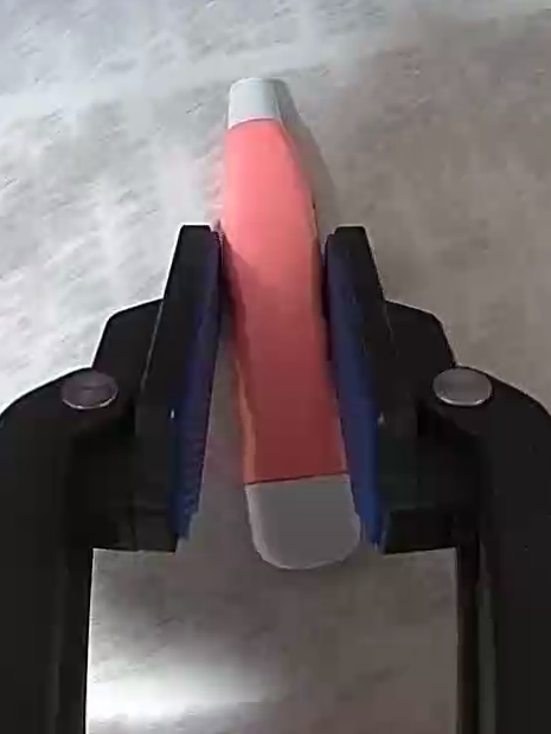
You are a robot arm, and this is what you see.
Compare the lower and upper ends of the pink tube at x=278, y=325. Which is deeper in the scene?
The upper end

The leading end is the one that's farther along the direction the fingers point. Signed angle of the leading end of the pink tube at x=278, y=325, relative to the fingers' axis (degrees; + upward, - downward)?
36

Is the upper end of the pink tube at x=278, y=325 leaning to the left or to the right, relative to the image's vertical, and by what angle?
6° to the left

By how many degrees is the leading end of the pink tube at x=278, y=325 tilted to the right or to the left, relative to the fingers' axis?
6° to the left

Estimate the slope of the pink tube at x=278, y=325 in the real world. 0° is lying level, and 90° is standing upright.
5°

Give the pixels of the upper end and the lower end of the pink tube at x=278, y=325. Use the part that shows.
x=254, y=80 and x=304, y=568

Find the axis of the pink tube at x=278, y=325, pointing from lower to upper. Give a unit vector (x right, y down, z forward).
x=-0.09, y=-0.96, z=0.26

